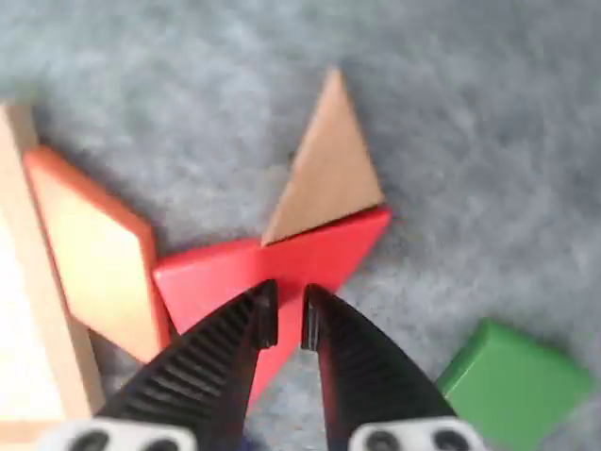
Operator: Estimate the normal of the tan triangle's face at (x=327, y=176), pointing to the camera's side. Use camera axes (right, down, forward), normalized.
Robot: (0.04, 0.49, -0.87)
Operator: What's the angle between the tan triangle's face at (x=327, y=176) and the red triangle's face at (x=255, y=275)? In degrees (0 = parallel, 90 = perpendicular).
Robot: 1°
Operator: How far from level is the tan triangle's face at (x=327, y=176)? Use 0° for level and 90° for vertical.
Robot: 6°
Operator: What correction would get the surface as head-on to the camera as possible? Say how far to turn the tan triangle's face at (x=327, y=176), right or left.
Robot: turn it left by 6°
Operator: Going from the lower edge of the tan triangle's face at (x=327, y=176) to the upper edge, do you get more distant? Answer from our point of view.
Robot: no
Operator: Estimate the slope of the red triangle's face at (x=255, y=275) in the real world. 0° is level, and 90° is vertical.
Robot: 7°
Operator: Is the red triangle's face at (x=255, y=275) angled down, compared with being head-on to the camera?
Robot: yes
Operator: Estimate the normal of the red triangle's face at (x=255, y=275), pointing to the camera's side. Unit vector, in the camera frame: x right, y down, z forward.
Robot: (0.06, 0.49, -0.87)
